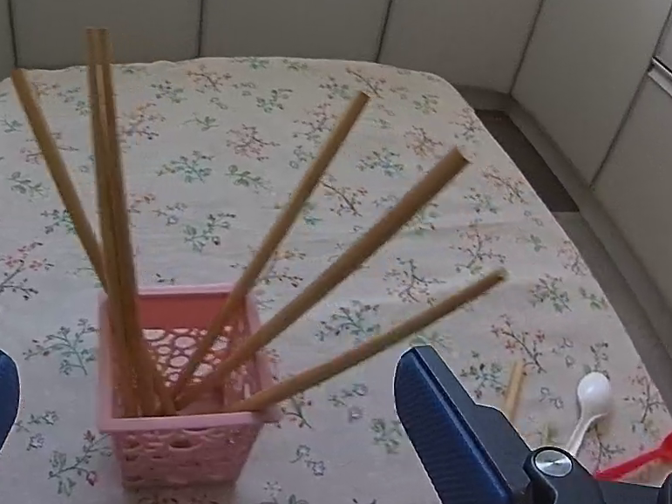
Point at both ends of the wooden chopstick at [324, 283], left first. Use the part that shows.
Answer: [179, 404] and [462, 155]
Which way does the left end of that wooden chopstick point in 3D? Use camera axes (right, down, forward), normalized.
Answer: [-0.65, 0.60, 0.46]
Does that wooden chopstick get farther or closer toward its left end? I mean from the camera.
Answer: Farther.
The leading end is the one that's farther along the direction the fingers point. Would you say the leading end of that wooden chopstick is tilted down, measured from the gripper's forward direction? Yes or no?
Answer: Yes.
